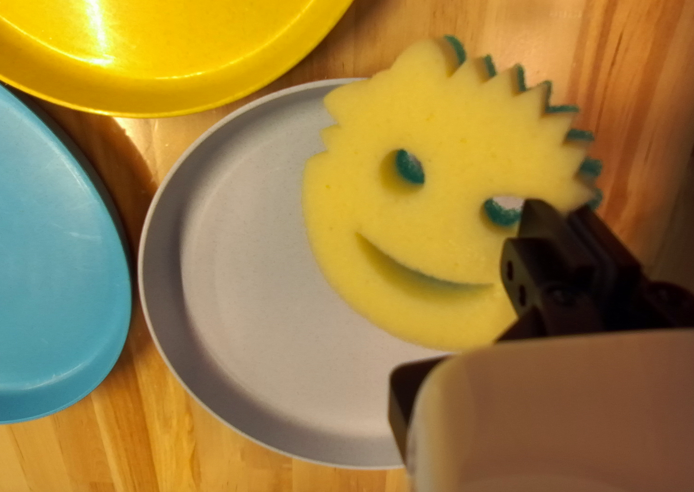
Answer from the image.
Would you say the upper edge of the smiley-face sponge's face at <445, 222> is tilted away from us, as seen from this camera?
no
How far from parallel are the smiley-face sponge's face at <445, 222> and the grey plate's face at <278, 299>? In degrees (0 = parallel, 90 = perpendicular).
15 degrees
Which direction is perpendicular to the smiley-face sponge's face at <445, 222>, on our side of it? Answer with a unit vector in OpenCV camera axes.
(-0.30, 0.37, -0.88)
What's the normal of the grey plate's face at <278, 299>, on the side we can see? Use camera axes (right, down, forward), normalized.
(-0.06, 0.43, -0.90)
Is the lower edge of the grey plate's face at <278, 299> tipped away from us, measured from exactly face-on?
yes
